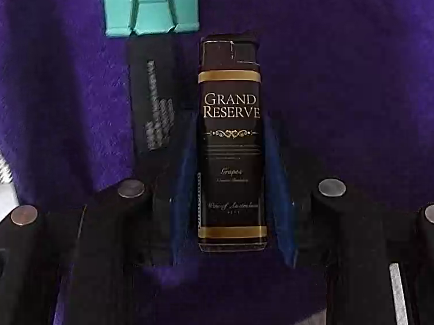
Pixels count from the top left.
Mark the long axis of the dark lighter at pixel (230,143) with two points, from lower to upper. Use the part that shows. (230,251) and (230,35)
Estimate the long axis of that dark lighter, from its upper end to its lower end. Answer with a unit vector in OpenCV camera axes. (-0.01, 1.00, -0.09)
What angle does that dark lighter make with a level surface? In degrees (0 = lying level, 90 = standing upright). 2 deg
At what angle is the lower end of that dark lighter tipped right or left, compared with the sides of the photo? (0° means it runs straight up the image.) 0 deg
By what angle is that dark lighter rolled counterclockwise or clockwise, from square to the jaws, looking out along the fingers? 0 deg
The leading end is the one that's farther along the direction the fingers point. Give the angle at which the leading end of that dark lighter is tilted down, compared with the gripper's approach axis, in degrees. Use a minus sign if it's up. -48
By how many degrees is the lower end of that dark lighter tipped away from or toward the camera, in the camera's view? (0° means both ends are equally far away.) toward by 9 deg
